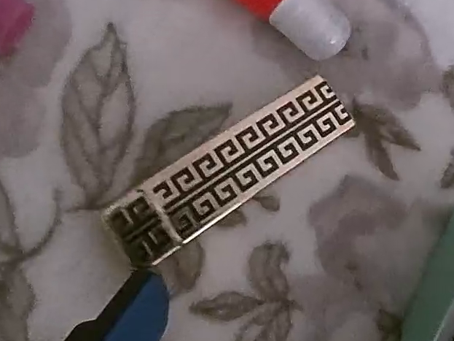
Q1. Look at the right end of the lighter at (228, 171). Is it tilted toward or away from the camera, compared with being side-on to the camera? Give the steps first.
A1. Ends: right (339, 95); left (119, 248)
Axis, left to right (right, down, forward): (0.81, -0.55, 0.20)
Result: away from the camera

